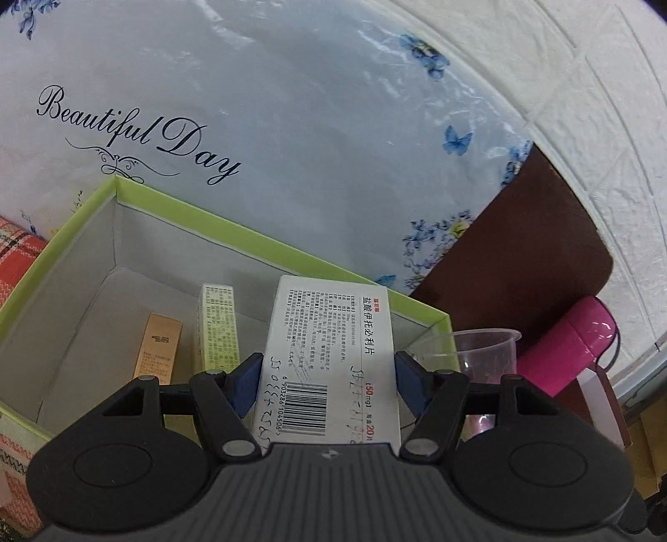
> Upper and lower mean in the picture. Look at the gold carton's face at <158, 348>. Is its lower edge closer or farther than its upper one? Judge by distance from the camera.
closer
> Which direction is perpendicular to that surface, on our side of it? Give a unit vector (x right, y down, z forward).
[0.42, -0.64, -0.65]
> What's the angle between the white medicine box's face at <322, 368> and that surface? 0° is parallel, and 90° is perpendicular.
16 degrees
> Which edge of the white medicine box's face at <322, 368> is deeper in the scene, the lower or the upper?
upper
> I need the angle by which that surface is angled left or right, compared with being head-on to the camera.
right by 8 degrees
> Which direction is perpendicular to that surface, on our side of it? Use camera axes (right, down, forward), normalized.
[0.15, -0.70, -0.70]
